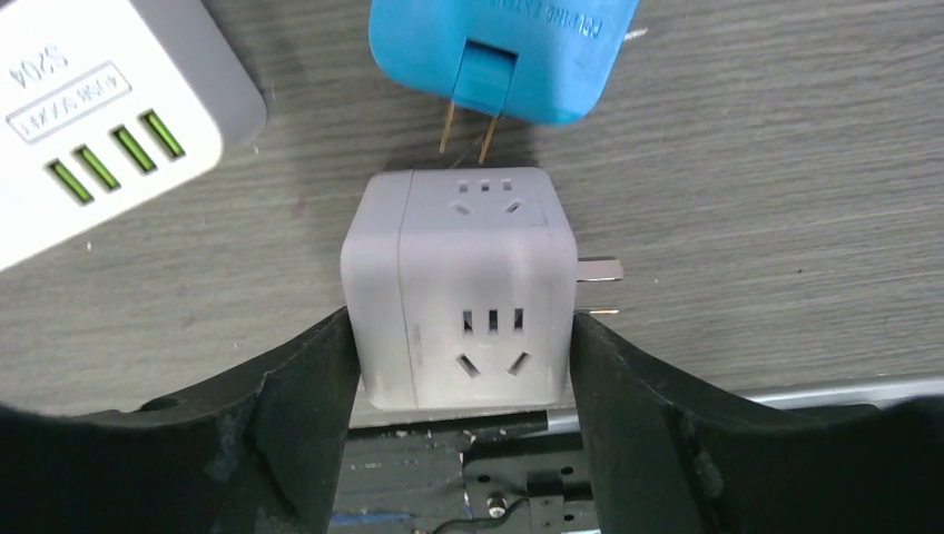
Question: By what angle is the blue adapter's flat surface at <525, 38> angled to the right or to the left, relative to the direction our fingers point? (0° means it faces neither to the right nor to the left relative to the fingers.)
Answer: 2 degrees to the left

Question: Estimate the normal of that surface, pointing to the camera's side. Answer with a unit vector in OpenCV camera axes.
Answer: [-0.04, 0.54, -0.84]

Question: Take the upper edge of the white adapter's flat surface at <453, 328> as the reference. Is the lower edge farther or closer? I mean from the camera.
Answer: farther

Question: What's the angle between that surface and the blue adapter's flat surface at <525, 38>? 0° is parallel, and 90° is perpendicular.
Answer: 4 degrees

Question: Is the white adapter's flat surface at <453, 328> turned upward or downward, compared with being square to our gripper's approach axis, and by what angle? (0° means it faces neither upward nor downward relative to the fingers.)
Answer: 21 degrees upward

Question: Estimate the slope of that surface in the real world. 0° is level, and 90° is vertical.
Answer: 2 degrees

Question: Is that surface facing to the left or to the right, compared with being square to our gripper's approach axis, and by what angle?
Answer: 1 degree to the right

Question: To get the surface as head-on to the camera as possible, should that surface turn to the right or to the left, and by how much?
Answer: turn it 2 degrees to the right

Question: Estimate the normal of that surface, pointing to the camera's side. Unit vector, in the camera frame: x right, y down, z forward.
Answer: [0.01, 0.49, -0.87]

